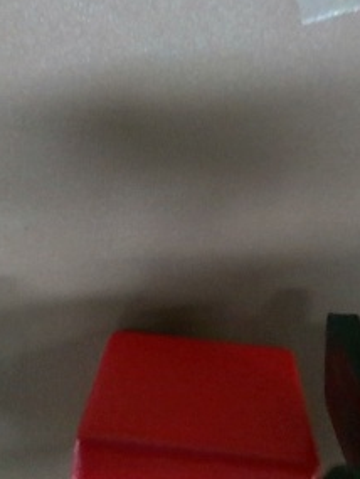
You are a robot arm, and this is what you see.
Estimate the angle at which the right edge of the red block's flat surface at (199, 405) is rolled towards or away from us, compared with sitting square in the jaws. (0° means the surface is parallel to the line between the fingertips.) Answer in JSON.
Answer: {"direction": "away", "degrees": 6}
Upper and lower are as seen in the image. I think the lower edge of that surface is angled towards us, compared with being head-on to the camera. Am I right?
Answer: Yes
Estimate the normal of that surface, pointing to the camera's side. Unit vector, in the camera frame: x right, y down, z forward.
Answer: (0.09, -0.94, -0.34)
